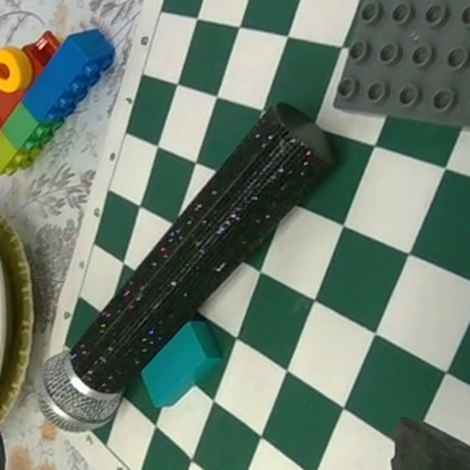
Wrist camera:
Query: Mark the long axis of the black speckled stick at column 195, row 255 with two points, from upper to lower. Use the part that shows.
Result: column 312, row 122 and column 83, row 382
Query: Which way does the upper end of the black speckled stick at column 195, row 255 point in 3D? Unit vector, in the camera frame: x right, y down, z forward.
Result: [0.61, -0.66, -0.43]
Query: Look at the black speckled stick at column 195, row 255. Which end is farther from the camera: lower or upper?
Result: Lower
